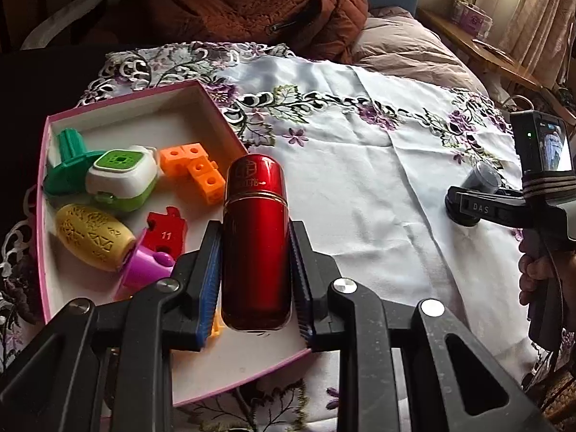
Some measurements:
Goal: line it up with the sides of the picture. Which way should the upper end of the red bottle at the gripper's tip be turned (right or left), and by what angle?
0°

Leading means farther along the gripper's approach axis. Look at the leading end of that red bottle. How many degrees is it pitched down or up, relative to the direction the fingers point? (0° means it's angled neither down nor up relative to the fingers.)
up by 36°

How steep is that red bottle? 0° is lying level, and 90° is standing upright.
7°

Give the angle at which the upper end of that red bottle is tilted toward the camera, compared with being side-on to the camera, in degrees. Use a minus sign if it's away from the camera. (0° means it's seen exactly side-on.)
-23

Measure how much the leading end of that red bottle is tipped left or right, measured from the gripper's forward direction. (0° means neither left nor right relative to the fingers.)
0°

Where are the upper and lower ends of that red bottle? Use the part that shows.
(254,154) and (256,331)

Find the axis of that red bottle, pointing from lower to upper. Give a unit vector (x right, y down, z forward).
x=-0.07, y=-0.90, z=0.43

